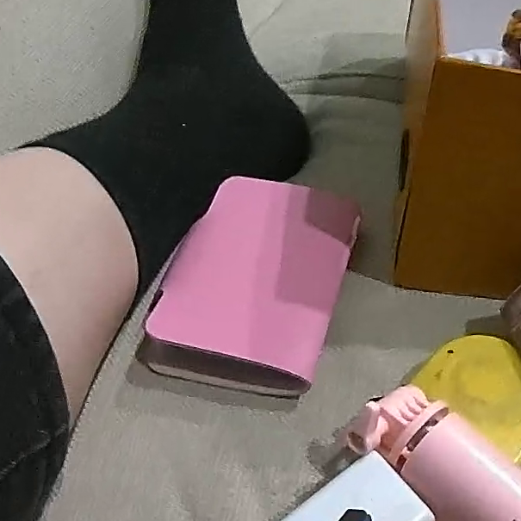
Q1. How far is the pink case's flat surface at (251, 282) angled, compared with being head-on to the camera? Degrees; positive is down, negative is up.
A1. -39

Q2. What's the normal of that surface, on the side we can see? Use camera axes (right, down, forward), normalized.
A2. x=-0.05, y=-0.66, z=-0.75

